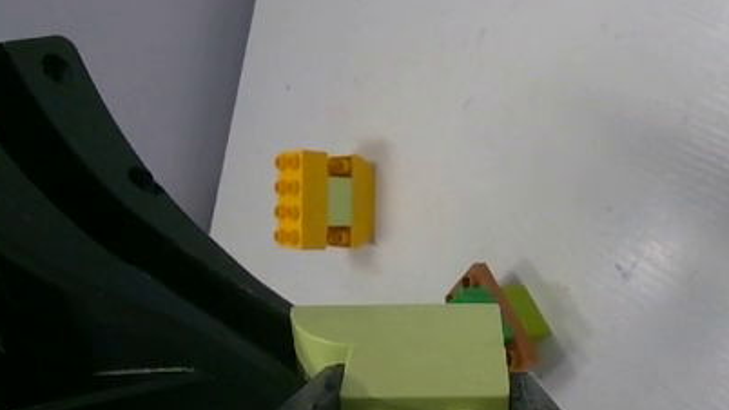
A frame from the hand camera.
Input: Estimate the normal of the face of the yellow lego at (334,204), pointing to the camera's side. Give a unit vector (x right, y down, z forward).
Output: (0.57, 0.02, -0.82)
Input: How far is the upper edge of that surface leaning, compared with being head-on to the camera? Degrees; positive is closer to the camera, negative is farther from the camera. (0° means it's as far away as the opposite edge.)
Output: 1
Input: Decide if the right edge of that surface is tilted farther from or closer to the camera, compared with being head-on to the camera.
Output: Farther
